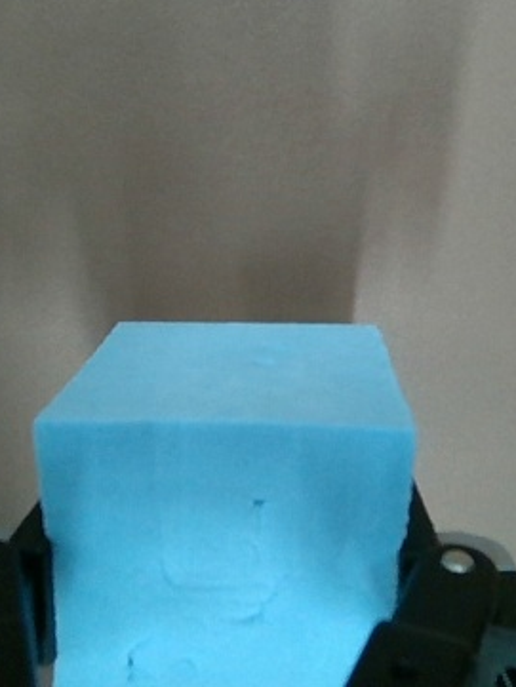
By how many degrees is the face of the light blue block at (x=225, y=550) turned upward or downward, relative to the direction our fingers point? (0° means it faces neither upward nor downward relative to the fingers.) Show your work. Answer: Normal (right, down, forward): (-0.05, 0.30, -0.95)
Fingers: (0.04, -0.23, 0.97)
Result: 4 degrees downward
